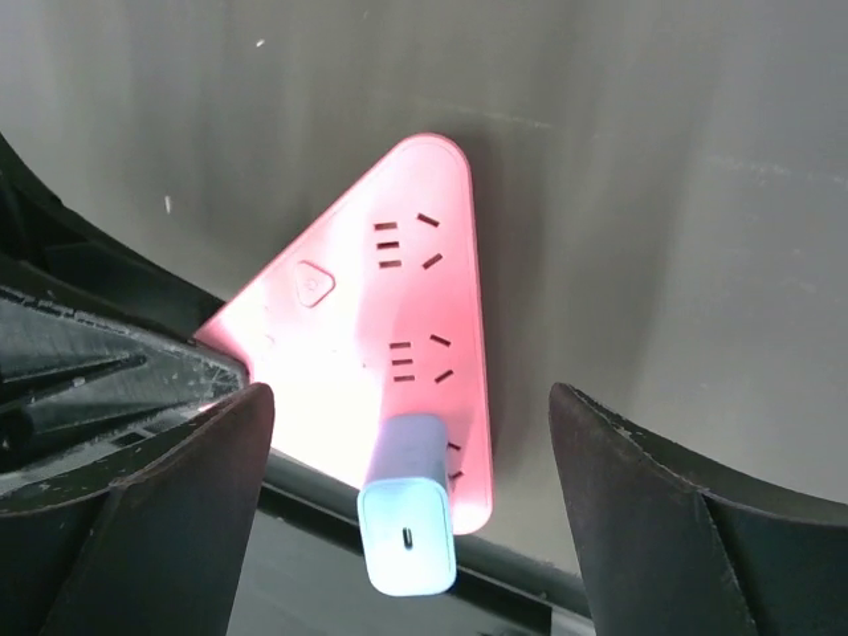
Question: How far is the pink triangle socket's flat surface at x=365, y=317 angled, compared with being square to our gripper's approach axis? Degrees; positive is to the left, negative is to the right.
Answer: 7

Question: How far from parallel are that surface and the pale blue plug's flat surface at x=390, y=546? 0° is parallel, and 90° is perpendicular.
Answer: 2 degrees

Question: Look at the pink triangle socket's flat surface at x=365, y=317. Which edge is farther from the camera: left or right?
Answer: the left edge

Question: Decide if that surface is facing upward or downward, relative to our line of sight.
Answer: downward

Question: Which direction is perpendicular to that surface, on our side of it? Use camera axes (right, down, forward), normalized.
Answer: (-0.09, 0.27, -0.96)

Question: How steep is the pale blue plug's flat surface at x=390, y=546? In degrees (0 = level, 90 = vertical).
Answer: 15 degrees

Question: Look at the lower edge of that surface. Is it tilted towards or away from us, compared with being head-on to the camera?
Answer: away from us

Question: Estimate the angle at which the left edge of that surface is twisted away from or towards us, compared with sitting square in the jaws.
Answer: away from us by 7 degrees

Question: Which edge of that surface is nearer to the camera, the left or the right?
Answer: the right edge

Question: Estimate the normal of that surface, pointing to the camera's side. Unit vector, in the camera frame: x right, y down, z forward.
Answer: (-0.11, 0.29, -0.95)

